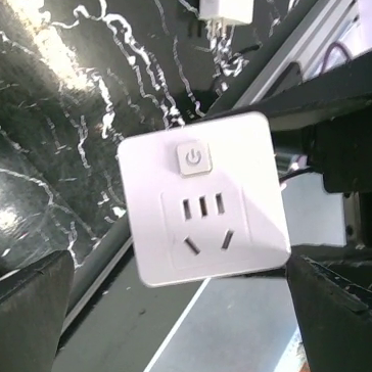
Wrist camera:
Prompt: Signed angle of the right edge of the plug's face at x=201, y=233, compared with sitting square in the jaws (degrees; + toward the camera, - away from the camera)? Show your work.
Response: Normal (right, down, forward): x=-0.07, y=-0.03, z=-1.00
Line between the fingertips: x=1.00, y=0.01, z=0.00
Result: 4

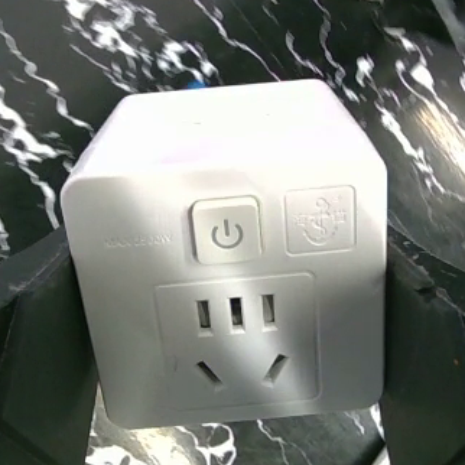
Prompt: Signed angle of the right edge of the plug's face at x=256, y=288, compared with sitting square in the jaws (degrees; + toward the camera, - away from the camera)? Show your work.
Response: Normal (right, down, forward): x=0.01, y=0.42, z=-0.91
Line between the fingertips: x=1.00, y=0.01, z=-0.02
Result: -2

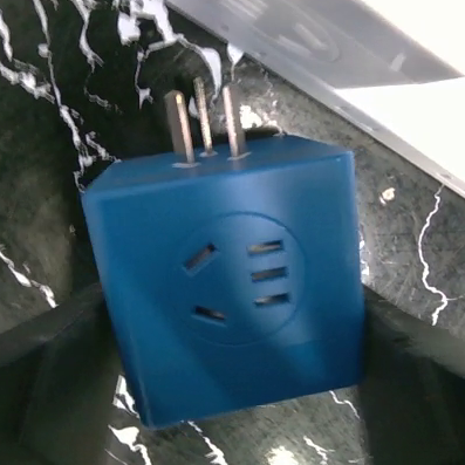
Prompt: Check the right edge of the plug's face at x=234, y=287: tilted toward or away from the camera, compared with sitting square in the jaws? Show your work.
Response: Normal (right, down, forward): x=0.12, y=0.25, z=-0.96
Line between the fingertips: x=1.00, y=0.01, z=-0.02
Result: Away

